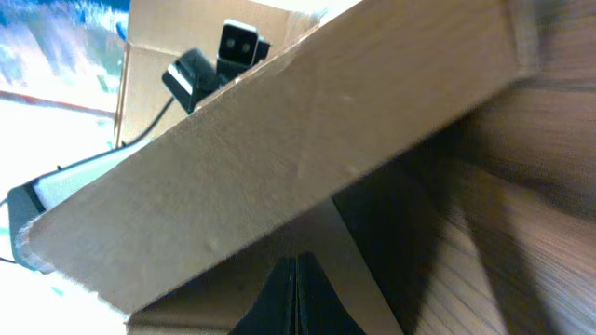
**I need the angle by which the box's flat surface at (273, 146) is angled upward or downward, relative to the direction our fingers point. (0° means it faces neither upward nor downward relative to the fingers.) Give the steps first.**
Normal (right, down, forward): (0.17, 0.42, -0.89)
Fingers: (0.00, -0.42, 0.91)
Result: 0 deg

